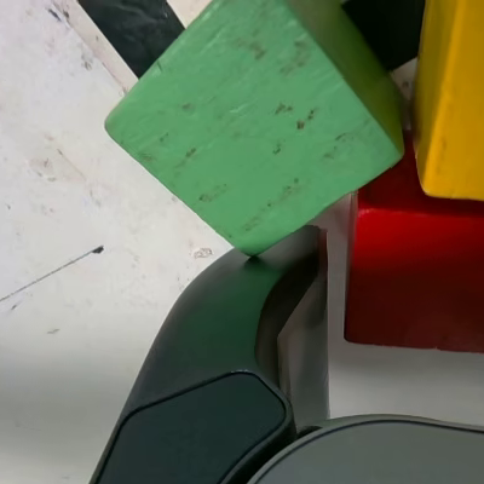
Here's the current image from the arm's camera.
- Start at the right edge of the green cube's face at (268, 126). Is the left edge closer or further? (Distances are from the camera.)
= further
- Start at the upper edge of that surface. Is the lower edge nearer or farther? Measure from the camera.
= farther
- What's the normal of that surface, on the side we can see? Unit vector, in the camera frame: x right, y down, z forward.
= [-0.16, 0.62, -0.77]
